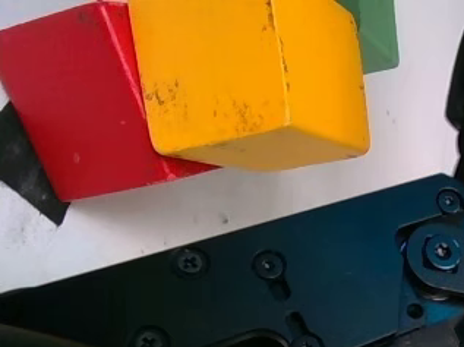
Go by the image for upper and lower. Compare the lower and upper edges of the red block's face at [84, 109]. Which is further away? The lower edge
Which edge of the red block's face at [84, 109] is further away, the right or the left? The left edge
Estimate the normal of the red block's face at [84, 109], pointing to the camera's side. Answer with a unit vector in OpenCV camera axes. x=-0.59, y=0.18, z=-0.79
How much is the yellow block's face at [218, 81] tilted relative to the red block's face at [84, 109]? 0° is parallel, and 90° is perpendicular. 12 degrees
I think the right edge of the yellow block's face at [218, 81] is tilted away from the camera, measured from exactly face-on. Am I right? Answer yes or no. No
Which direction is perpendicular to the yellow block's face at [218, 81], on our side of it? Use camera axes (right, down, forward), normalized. x=-0.64, y=-0.03, z=-0.77
